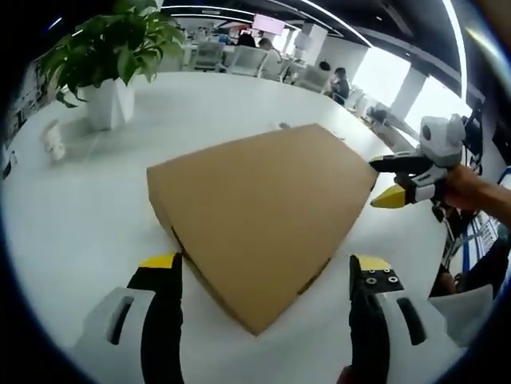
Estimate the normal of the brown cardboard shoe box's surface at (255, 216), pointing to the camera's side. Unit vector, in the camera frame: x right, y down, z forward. (0.23, -0.62, -0.75)
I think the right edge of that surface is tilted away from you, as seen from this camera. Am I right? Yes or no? yes
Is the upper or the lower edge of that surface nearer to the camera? lower
